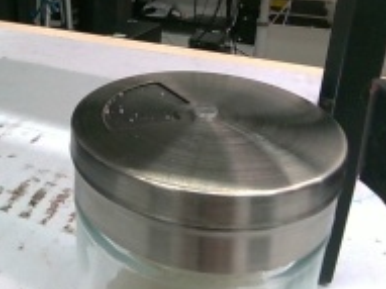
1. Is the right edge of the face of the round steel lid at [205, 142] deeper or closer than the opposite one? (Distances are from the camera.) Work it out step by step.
Normal (right, down, forward): [0.08, -0.87, -0.48]
Result: Deeper
